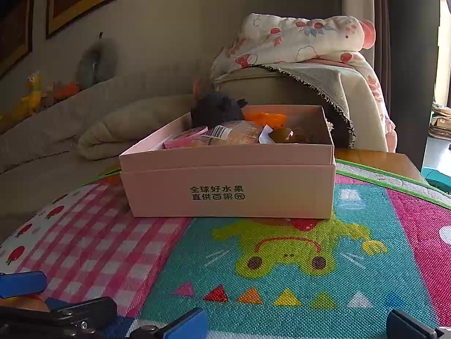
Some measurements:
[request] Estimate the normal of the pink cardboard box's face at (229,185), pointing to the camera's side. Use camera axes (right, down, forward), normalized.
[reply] x=-0.26, y=0.36, z=-0.89
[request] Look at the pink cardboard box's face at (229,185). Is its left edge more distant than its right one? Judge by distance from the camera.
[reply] yes
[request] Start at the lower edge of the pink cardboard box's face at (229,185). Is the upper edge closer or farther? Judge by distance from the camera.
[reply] closer
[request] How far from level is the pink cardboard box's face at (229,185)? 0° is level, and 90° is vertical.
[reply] 89 degrees
